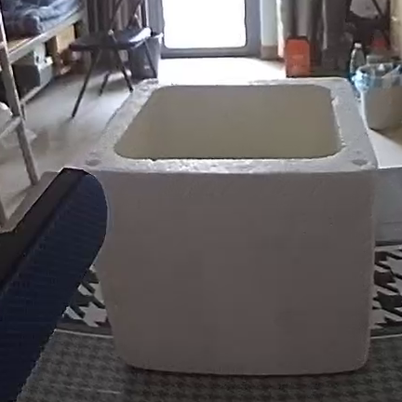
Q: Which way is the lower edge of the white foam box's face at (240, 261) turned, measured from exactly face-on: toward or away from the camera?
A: Away.
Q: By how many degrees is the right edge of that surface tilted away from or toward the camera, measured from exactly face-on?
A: Toward by 5 degrees.
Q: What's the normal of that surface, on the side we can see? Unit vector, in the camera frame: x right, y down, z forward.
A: [-0.14, 0.48, -0.86]
